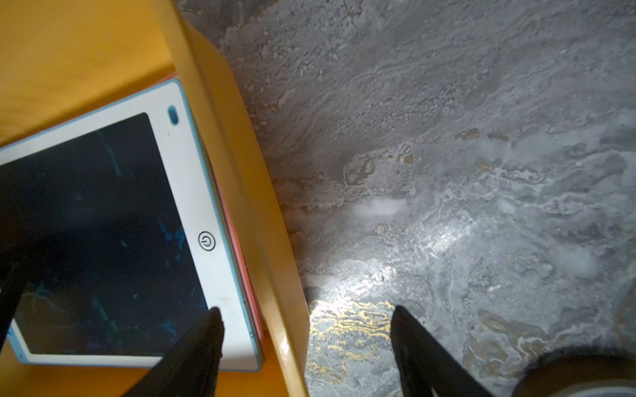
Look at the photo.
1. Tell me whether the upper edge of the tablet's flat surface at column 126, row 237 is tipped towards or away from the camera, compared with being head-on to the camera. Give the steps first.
Normal (right, down, forward): (-0.20, 0.22, -0.95)
Result: Towards the camera.
